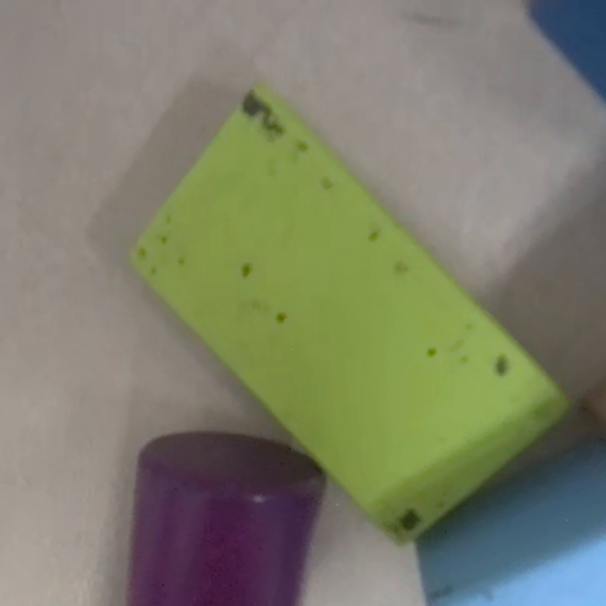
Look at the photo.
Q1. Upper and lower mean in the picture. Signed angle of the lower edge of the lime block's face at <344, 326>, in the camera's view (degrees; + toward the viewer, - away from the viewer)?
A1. -4

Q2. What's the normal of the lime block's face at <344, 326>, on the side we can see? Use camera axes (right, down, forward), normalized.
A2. (-0.10, 0.03, -0.99)

